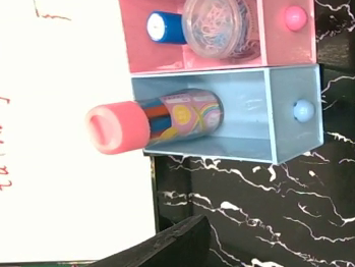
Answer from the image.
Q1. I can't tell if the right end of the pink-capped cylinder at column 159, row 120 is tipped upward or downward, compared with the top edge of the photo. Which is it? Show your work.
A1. Ends: right column 223, row 109; left column 88, row 133
Result: Up

